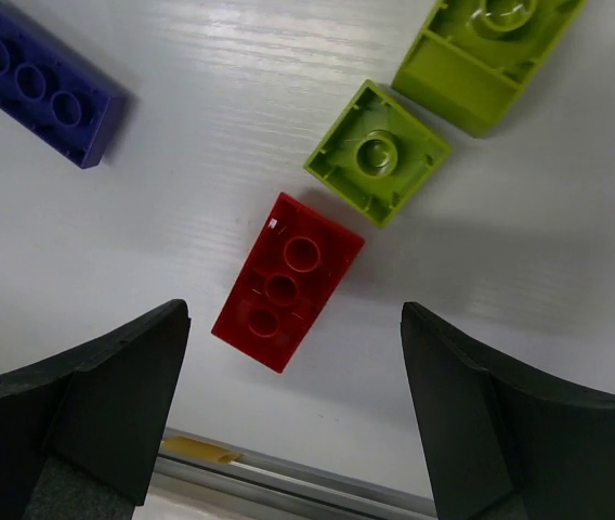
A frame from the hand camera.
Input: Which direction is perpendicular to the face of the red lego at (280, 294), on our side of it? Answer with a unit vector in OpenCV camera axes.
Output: x=-0.17, y=0.35, z=-0.92
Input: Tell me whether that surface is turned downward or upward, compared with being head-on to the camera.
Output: Down.
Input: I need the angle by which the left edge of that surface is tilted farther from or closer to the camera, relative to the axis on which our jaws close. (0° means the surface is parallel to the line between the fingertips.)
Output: 9° farther.
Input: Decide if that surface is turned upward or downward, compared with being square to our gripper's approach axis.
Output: Up.
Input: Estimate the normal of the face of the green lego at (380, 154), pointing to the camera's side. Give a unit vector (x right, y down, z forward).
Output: x=-0.26, y=0.33, z=-0.91
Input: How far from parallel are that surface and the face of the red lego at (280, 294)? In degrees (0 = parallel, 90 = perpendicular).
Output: 5°.
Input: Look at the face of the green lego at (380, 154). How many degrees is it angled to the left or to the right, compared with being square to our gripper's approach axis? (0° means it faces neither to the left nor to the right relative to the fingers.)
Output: 16° left.
